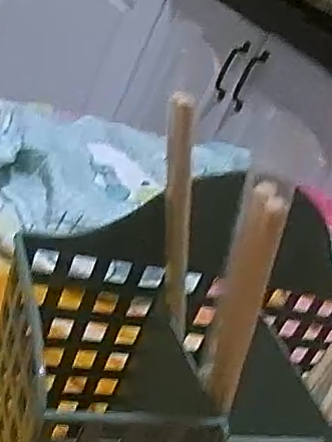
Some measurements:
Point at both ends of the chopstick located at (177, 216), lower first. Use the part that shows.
(175, 341) and (181, 92)

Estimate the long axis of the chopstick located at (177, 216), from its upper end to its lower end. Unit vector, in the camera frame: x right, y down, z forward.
(-0.01, 0.89, 0.45)

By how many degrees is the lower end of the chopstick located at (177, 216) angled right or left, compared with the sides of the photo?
Left by 1 deg.

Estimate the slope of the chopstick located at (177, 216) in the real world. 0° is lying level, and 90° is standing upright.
68 deg.

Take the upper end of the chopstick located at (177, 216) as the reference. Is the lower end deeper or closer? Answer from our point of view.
Deeper.

